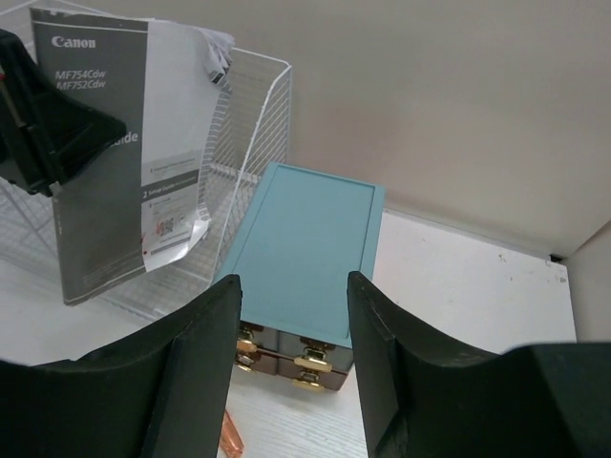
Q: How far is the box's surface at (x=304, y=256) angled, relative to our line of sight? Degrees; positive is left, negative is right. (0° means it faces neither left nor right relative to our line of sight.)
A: -5
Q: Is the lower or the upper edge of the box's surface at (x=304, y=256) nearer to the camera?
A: The lower edge
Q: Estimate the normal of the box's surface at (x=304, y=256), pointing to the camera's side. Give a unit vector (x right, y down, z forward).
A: [0.07, -0.62, -0.78]
